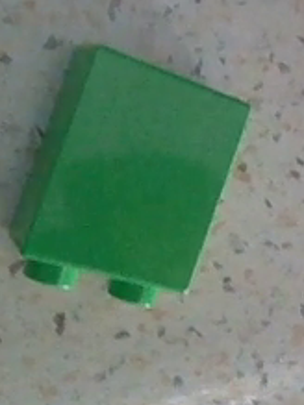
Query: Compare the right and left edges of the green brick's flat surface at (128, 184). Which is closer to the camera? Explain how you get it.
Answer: Normal (right, down, forward): x=0.28, y=0.16, z=-0.95
Result: the left edge
